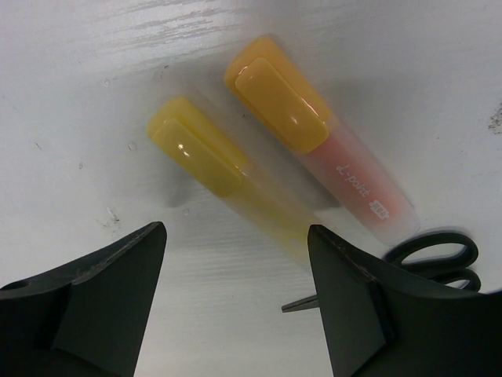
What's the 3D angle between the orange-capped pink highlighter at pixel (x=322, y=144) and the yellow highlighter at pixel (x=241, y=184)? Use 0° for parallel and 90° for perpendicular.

1°

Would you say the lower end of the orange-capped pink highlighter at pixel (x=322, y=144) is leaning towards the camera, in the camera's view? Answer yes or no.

no

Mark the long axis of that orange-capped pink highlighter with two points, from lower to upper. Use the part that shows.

(x=406, y=239) and (x=240, y=52)

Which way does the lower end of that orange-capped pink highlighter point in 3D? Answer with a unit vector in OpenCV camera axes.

x=0.68, y=0.58, z=0.44

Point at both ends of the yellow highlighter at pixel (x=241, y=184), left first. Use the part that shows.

(x=158, y=112) and (x=323, y=254)

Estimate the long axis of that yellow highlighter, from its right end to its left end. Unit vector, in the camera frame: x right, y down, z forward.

x=-0.67, y=-0.58, z=-0.46

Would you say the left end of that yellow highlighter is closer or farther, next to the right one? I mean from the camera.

closer

